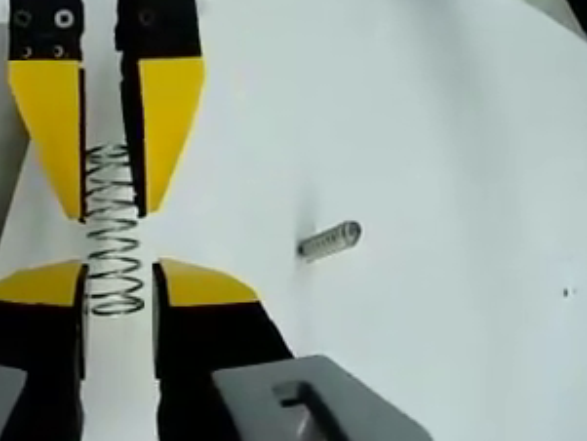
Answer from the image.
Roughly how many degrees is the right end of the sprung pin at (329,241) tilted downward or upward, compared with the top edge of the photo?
up by 22 degrees
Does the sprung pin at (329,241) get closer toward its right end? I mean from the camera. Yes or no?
yes
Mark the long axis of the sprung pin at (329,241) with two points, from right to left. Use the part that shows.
(361,228) and (297,254)
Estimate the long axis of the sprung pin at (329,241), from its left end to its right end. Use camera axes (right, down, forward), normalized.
x=0.48, y=-0.24, z=-0.84
